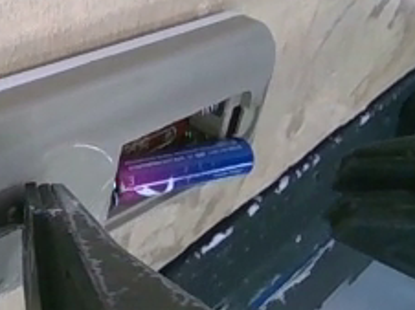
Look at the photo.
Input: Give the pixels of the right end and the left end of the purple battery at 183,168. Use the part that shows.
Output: 252,153 and 115,183
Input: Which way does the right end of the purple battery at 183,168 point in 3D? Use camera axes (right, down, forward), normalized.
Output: x=0.64, y=-0.15, z=0.75
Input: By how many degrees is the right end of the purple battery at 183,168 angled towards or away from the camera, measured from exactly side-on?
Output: 47° away
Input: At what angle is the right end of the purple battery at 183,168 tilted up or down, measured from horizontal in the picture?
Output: 13° up
